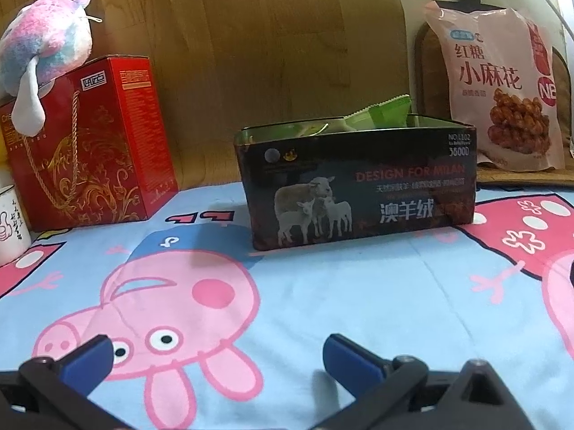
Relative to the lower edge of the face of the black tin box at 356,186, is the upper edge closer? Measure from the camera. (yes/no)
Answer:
yes
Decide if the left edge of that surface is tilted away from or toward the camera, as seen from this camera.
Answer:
toward
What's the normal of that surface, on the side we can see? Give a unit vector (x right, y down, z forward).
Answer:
(0.10, 0.35, -0.93)
